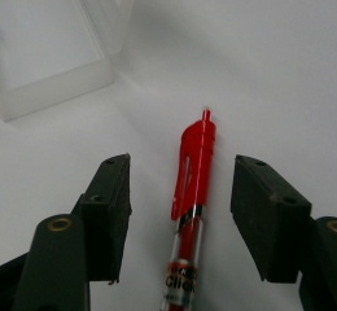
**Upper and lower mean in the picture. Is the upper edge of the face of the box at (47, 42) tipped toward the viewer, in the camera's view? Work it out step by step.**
Normal (right, down, forward): [-0.04, -0.49, -0.87]
Result: nope

